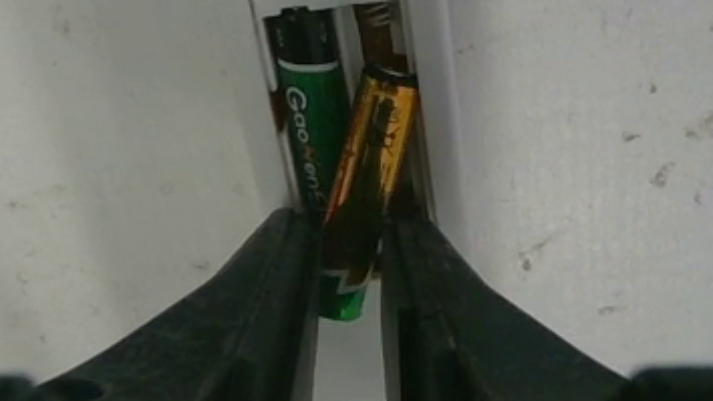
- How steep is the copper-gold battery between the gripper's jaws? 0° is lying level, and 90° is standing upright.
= 14 deg
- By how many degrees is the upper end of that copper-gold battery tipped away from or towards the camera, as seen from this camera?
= Towards the camera by 18 deg
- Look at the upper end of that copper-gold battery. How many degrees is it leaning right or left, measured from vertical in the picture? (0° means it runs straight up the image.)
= Right by 14 deg
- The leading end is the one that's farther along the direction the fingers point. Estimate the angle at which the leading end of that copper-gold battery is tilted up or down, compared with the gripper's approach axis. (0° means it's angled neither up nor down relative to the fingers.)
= Up by 53 deg
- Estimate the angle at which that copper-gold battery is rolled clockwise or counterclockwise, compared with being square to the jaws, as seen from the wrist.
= Clockwise by 16 deg
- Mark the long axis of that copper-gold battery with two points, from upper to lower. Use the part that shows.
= 393,71 and 331,318
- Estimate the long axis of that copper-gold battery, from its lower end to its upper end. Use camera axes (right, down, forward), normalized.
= (0.23, -0.92, -0.31)
